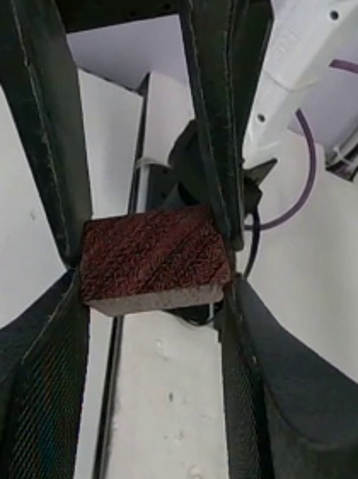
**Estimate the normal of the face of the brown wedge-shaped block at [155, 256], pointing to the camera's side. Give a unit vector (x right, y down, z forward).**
(-0.09, -0.79, -0.60)

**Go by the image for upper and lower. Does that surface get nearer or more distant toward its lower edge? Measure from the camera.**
Nearer

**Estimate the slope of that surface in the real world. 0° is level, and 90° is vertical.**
33°

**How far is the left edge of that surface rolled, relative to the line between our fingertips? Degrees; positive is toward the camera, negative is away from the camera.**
-6

